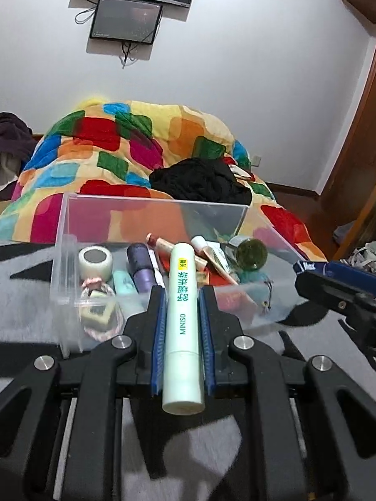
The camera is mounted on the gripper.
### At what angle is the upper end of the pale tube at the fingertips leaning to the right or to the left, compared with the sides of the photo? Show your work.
Ends: upper (x=182, y=242); lower (x=183, y=415)
Result: 0°.

